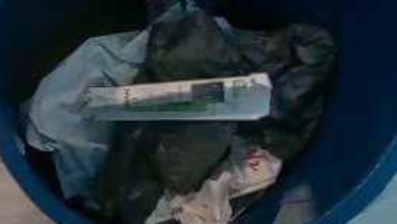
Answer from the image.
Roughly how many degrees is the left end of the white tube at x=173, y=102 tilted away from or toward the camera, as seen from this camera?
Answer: 3 degrees away from the camera
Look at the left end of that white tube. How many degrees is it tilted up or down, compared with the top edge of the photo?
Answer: 3 degrees down
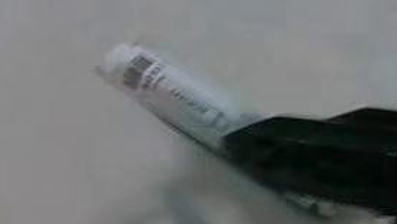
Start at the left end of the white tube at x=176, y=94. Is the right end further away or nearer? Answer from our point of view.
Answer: nearer
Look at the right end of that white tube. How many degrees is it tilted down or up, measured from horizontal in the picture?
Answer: 32 degrees down
